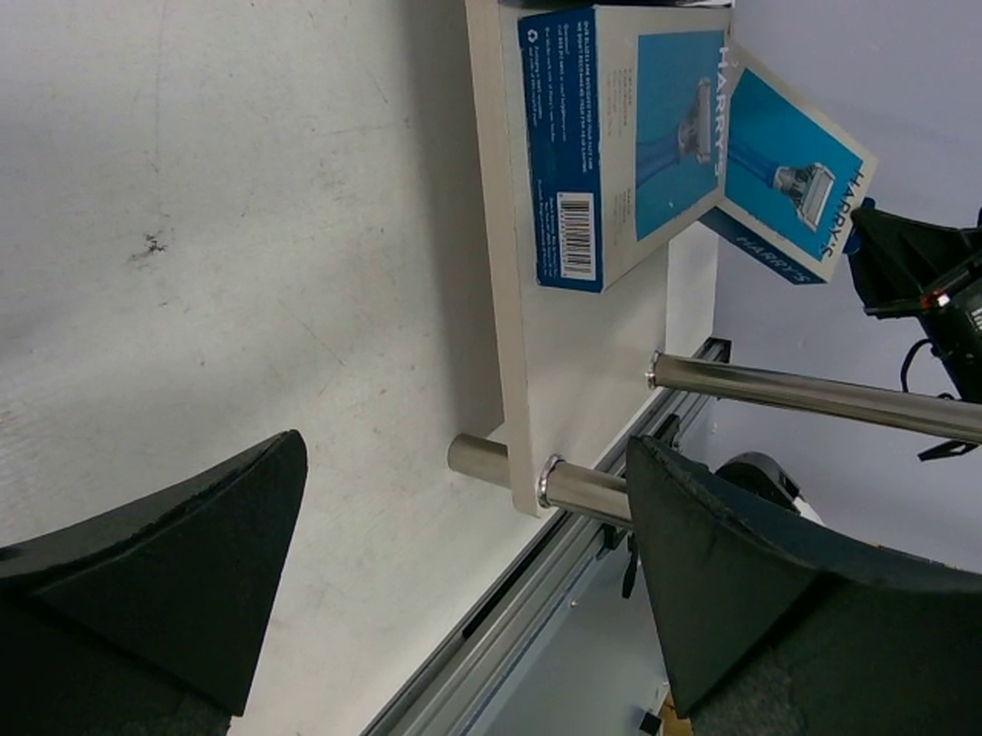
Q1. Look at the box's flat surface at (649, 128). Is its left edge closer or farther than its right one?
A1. closer

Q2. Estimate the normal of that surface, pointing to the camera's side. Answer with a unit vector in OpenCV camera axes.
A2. (0.82, 0.18, -0.54)

